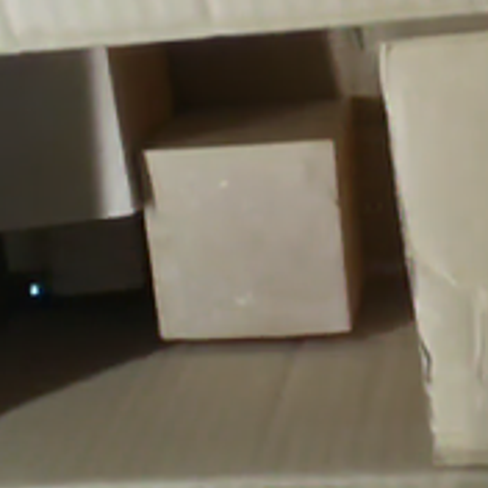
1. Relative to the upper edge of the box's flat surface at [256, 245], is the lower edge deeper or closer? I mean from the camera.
Deeper.
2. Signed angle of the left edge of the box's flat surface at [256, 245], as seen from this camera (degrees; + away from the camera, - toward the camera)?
10
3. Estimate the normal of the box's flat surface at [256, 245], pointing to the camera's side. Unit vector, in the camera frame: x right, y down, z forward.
x=-0.18, y=0.30, z=-0.94
